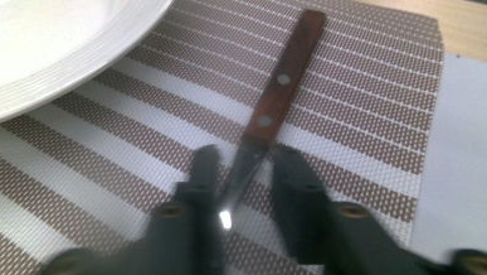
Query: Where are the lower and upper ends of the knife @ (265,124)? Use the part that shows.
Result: (218,224) and (316,10)
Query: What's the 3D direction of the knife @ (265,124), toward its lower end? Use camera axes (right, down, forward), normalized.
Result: [-0.38, 0.78, -0.49]
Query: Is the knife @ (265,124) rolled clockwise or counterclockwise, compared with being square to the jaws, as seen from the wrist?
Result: clockwise
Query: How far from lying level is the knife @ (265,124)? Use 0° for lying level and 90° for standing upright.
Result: 3°
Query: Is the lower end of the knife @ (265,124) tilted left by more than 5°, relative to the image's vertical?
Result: yes
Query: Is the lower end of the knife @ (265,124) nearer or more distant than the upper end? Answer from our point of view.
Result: nearer
